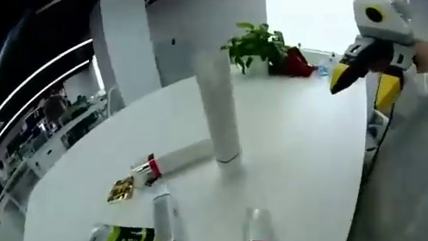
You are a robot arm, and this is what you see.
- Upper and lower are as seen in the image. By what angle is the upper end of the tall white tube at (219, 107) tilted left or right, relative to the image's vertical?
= 11 degrees left
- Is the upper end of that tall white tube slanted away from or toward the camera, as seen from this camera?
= Toward
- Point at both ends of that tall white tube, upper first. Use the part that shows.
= (208, 50) and (230, 166)
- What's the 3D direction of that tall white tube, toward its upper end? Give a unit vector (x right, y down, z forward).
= [-0.20, -0.92, -0.35]
